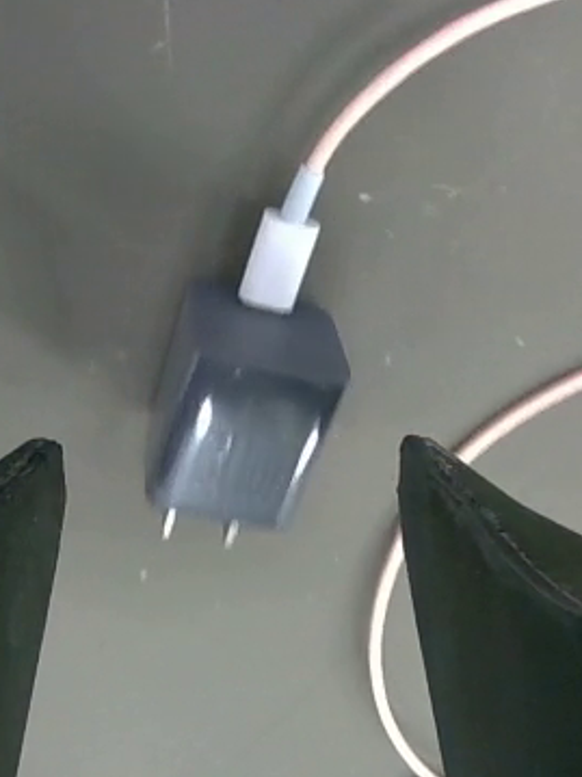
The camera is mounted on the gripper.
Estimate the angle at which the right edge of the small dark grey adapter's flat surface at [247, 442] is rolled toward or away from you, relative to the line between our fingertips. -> Away from me by 4°
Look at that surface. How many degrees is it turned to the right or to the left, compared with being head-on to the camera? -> To the right by 5°
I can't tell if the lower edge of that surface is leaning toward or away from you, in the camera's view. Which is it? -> Away from me
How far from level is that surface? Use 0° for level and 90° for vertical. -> 3°
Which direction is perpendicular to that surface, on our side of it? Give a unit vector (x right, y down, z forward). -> (0.12, 0.51, -0.85)
